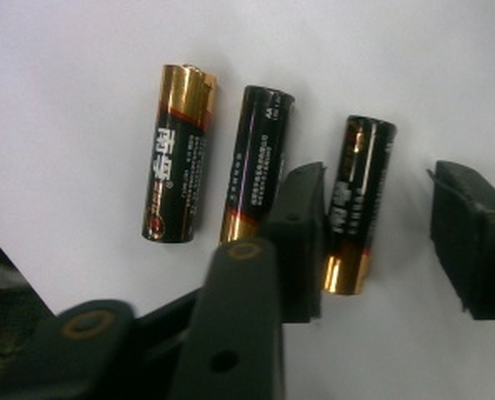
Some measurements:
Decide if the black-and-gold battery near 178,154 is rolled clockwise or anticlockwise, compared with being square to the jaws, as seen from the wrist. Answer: Clockwise
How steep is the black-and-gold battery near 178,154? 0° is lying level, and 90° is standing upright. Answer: 1°
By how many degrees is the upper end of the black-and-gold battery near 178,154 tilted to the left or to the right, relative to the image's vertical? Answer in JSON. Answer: {"direction": "right", "degrees": 10}
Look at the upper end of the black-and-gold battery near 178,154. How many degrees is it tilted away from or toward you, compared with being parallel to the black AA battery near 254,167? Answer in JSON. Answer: {"direction": "away", "degrees": 3}
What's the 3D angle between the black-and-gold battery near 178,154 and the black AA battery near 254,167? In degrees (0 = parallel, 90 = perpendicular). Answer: 3°
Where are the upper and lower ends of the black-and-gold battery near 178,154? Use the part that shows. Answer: 194,66 and 163,241
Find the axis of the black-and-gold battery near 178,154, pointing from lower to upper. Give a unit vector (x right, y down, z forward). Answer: (0.18, -0.97, -0.14)
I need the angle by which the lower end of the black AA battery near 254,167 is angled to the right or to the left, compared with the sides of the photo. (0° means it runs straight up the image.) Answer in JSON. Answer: {"direction": "left", "degrees": 12}
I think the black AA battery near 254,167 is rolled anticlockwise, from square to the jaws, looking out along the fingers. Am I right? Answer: No
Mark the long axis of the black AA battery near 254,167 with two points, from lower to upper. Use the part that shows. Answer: 238,245 and 272,89
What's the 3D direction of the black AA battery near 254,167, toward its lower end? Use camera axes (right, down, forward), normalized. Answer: (-0.20, 0.96, 0.19)
